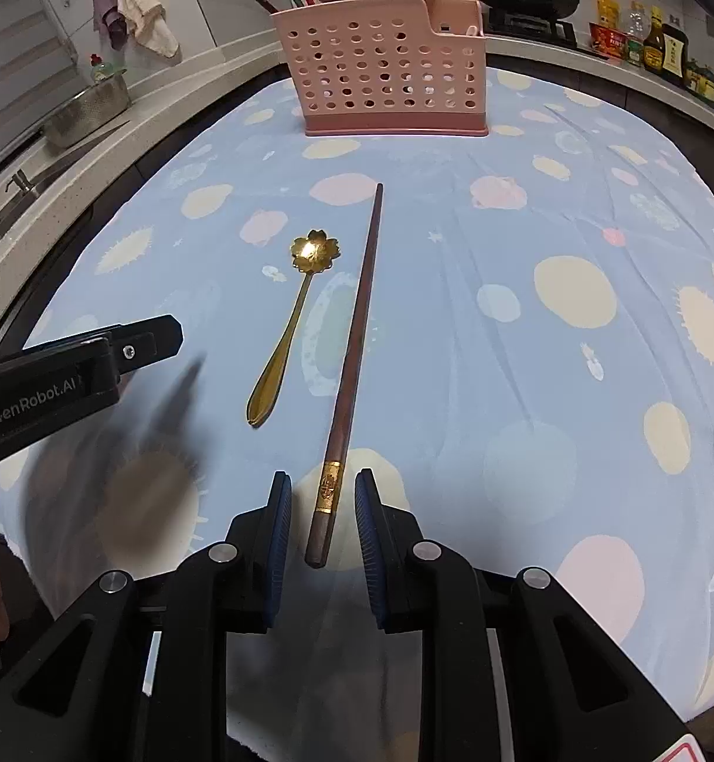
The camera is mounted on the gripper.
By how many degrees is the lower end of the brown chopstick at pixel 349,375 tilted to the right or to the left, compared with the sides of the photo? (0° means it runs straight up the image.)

to the left by 10 degrees

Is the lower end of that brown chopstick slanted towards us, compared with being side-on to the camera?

yep

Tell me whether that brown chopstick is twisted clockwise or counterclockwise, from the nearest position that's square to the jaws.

clockwise

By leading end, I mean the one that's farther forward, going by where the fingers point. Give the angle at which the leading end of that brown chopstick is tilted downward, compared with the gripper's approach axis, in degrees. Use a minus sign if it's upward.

-49

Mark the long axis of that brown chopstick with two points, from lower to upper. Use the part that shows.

314,567 and 380,183

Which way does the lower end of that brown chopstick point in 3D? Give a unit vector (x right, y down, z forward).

(-0.14, 0.86, -0.48)

